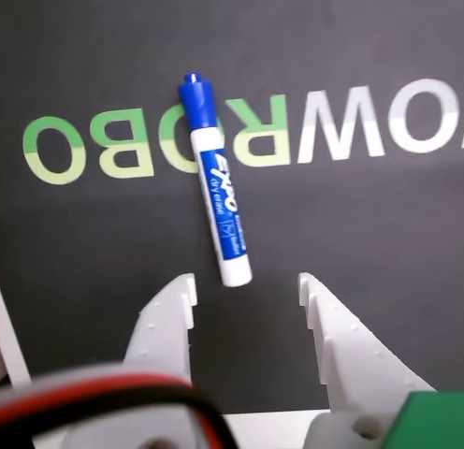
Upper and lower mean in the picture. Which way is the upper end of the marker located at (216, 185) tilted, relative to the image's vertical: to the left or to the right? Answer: Left.
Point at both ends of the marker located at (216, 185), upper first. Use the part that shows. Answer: (191, 73) and (239, 285)
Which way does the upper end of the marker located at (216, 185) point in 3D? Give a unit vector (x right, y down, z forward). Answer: [-0.21, -0.96, -0.19]
